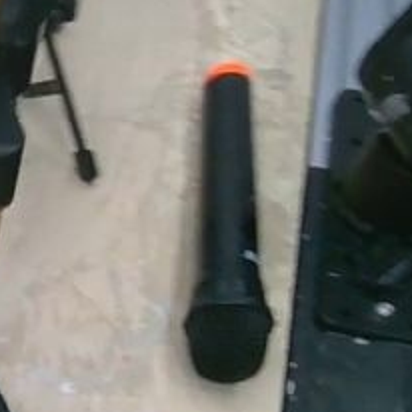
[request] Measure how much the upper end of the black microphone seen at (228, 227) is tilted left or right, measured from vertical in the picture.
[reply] Left by 1°
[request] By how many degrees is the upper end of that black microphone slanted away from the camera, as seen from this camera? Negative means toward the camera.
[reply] 45
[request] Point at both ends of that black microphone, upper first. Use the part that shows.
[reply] (224, 63) and (230, 382)
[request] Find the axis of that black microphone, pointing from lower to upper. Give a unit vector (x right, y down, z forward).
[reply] (-0.02, -0.71, 0.70)
